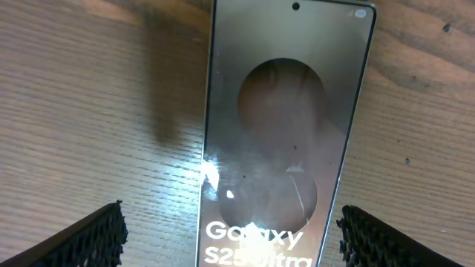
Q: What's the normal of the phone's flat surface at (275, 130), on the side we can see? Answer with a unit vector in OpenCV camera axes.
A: (-0.01, 0.27, -0.96)
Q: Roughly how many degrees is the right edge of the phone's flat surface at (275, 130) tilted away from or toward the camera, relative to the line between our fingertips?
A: 0 deg
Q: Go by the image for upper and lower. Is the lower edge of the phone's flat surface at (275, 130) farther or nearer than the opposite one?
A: Farther
